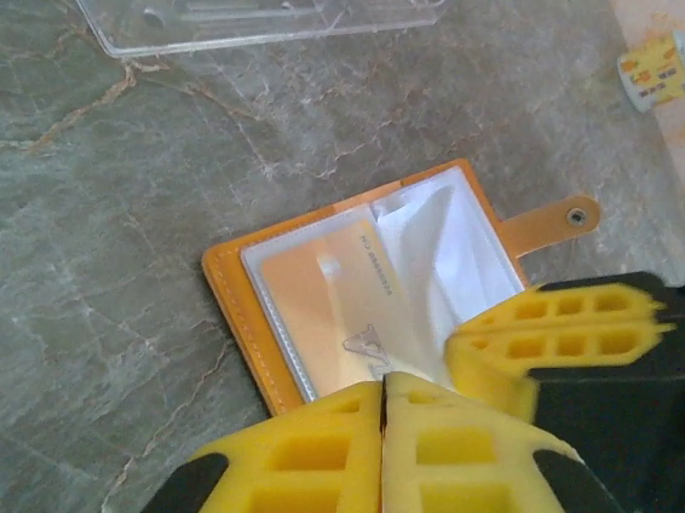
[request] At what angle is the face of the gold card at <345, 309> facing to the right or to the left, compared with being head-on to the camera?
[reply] 38 degrees to the right
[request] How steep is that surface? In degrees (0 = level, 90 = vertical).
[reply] 1 degree
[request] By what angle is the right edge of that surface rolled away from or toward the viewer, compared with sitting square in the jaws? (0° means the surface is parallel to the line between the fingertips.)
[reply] 43 degrees away from the viewer
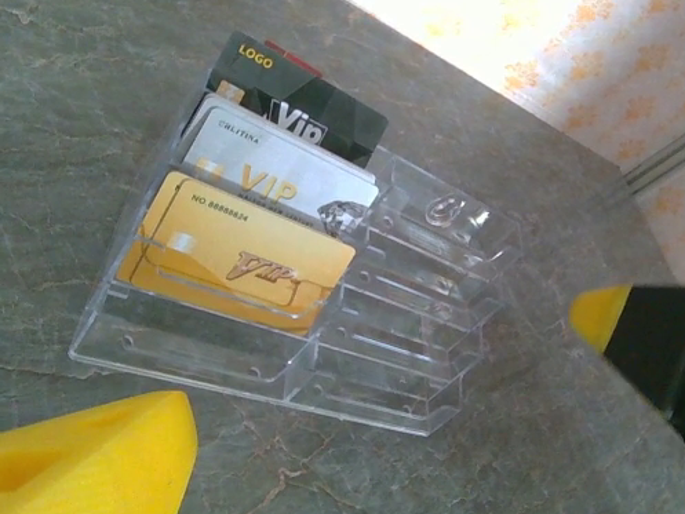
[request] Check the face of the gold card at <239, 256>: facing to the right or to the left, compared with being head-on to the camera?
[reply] to the right
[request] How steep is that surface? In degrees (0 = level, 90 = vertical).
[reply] 61 degrees
